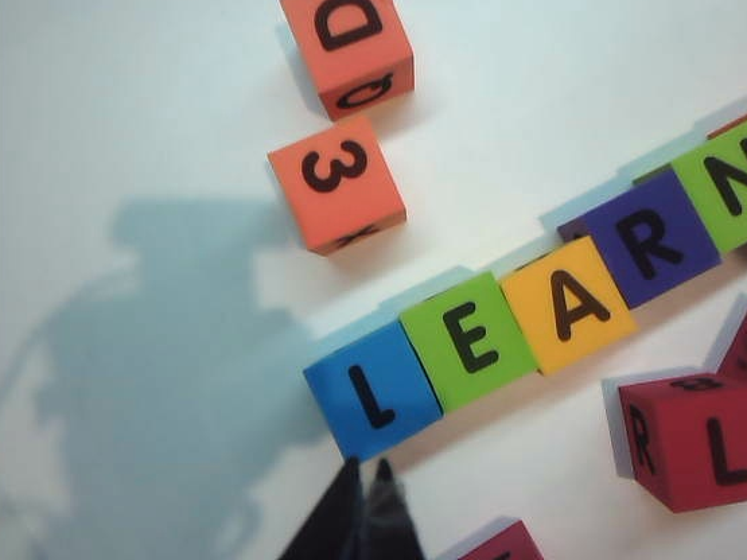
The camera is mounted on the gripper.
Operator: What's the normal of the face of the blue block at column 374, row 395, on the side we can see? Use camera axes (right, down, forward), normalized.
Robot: x=-0.07, y=-0.01, z=-1.00
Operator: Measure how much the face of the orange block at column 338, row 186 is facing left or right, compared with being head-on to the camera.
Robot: 7° left.
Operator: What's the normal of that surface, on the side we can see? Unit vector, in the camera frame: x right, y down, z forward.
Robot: x=-0.07, y=-0.01, z=-1.00
